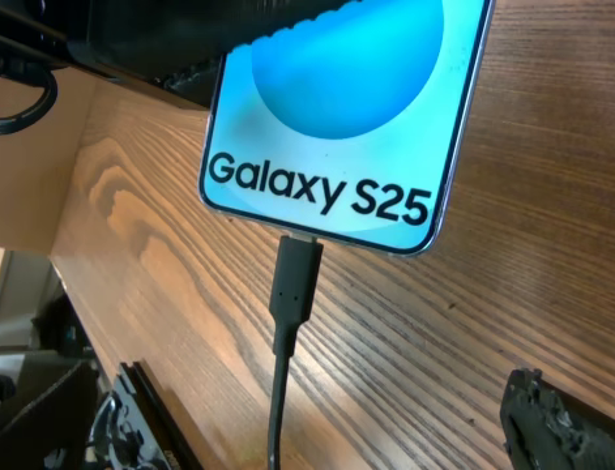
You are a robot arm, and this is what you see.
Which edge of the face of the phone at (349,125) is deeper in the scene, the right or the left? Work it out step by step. Normal (right, down, forward): x=-0.34, y=0.01, z=-0.94
Result: left
